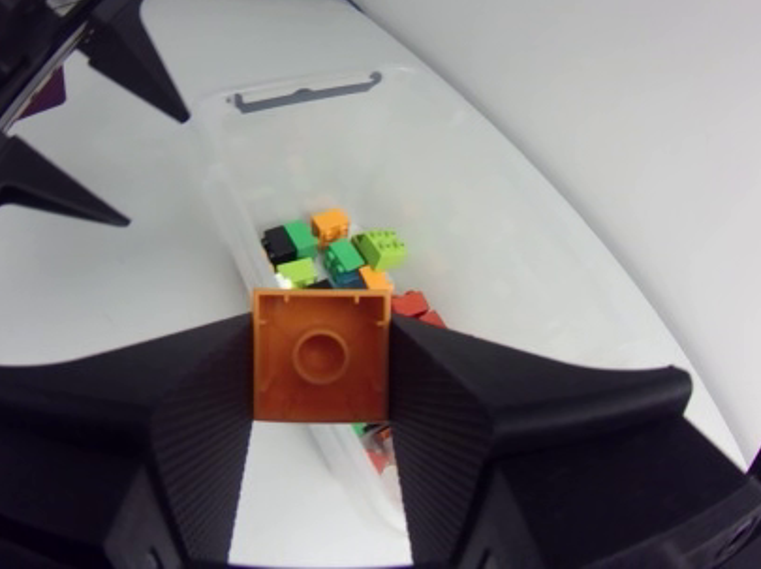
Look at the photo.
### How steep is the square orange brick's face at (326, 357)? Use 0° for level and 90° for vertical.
31 degrees

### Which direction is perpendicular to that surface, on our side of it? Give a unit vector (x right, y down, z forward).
(0.12, 0.01, -0.99)

